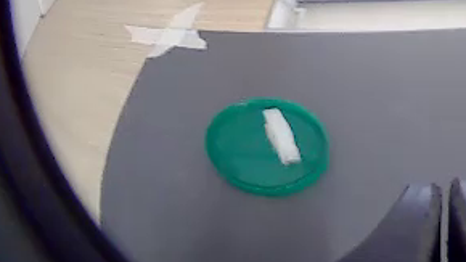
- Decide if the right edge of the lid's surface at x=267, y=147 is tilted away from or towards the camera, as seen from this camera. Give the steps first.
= Normal (right, down, forward): (-0.25, -0.69, -0.68)
Result: Towards
